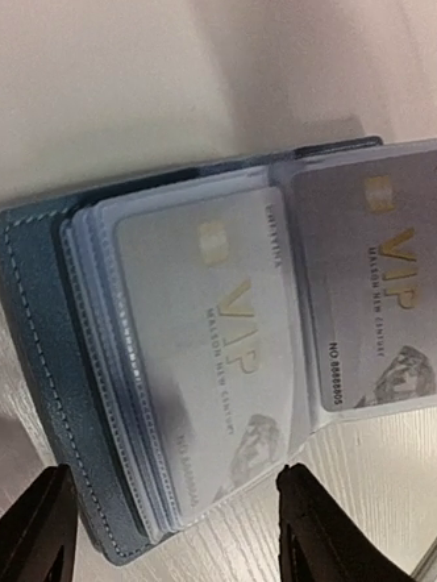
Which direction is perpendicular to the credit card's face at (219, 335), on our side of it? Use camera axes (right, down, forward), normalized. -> (0.63, 0.08, -0.77)
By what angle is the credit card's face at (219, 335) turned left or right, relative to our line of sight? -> 40 degrees right
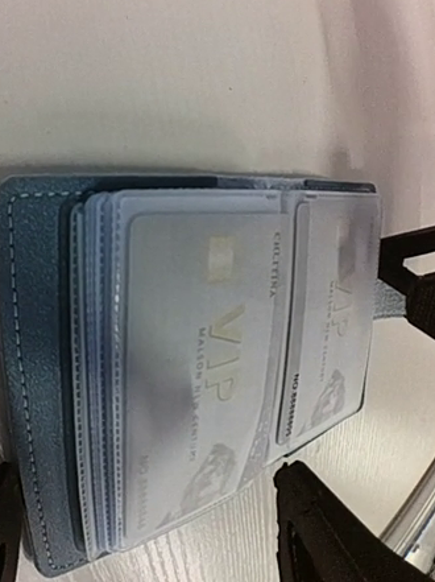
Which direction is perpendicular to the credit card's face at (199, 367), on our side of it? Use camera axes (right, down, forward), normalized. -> (0.70, 0.19, -0.69)
